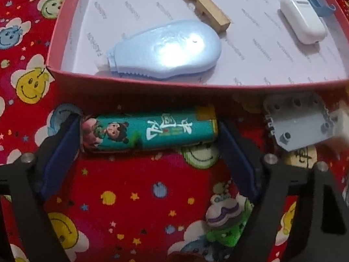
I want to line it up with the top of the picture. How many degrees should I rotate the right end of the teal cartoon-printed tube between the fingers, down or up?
Turn it 5 degrees down

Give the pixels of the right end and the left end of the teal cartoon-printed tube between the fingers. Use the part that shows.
(217,123) and (80,136)

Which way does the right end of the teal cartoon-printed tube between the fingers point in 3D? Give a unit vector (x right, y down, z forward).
x=0.98, y=-0.12, z=0.17

